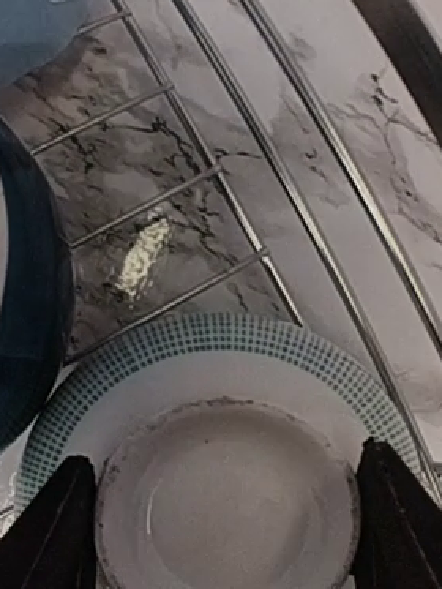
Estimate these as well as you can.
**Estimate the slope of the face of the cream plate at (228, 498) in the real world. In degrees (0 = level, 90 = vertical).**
9 degrees

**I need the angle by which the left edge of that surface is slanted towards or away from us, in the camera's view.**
5 degrees towards

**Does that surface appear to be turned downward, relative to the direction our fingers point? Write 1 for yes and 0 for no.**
0

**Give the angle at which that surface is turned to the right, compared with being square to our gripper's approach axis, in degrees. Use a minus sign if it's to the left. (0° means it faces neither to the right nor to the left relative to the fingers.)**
4

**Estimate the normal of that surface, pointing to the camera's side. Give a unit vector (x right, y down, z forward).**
x=0.07, y=-0.11, z=-0.99

